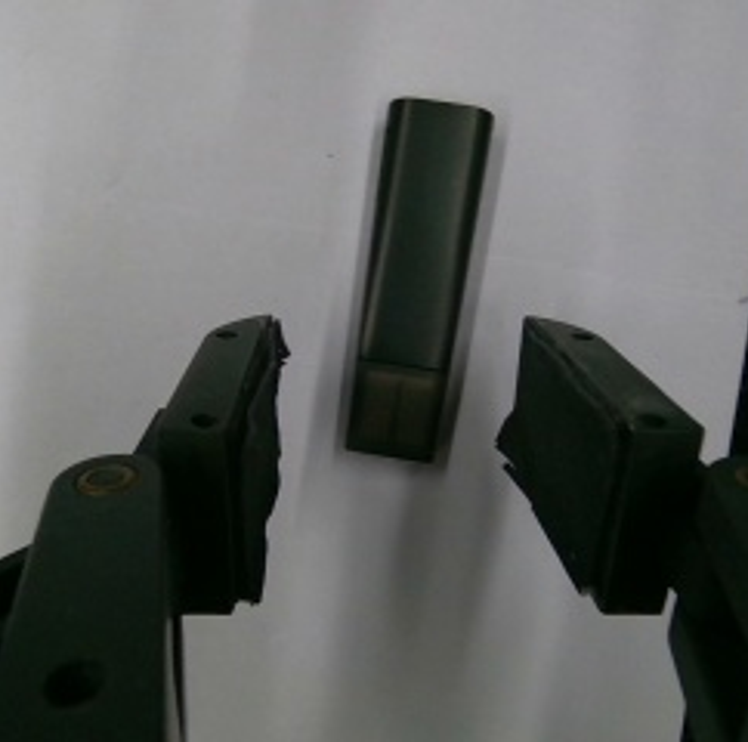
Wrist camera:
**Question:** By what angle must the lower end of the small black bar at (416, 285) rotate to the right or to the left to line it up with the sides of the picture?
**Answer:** Turn it 8° to the right.

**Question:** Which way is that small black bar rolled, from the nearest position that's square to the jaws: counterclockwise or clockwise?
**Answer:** Clockwise.

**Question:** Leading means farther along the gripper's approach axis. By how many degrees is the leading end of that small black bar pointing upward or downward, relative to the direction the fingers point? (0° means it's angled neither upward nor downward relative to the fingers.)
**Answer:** 74° upward.

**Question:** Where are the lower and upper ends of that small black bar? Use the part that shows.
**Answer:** (391, 457) and (443, 101)

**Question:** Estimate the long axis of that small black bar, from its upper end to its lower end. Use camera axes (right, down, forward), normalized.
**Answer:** [-0.14, 0.99, 0.02]

